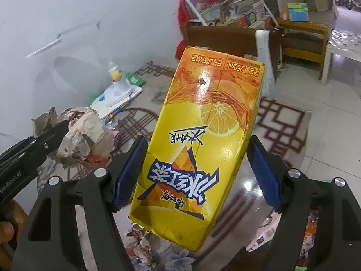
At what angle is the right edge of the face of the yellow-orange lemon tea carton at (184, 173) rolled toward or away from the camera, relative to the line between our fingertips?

toward the camera by 12°

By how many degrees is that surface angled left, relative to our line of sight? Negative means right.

16

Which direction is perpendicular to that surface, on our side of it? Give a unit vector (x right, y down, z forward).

x=-0.29, y=-0.10, z=-0.95

